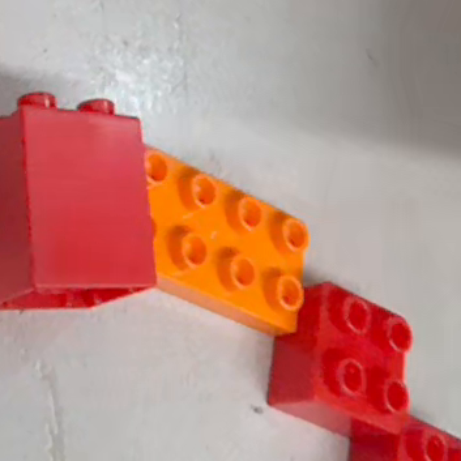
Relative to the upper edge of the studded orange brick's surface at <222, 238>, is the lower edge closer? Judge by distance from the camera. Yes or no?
yes
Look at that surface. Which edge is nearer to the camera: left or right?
left
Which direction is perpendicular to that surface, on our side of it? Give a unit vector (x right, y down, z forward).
[0.62, -0.23, -0.75]
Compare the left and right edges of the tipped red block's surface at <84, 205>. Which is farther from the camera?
right
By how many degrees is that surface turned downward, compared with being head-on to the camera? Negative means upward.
-16
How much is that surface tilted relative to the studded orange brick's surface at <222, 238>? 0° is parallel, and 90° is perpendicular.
1 degree
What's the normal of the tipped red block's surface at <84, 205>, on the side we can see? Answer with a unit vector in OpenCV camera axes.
[0.61, -0.23, -0.76]
